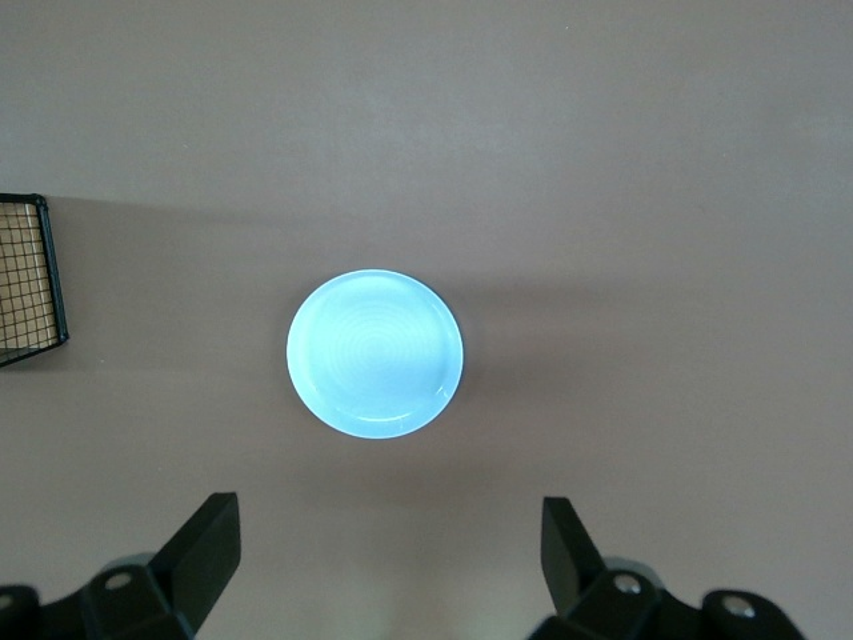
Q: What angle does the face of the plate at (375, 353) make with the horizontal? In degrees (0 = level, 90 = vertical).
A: 1°.
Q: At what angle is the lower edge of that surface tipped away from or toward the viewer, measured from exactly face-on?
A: 16° away from the viewer.
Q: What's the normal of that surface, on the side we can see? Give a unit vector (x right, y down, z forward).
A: [-0.02, 0.20, -0.98]
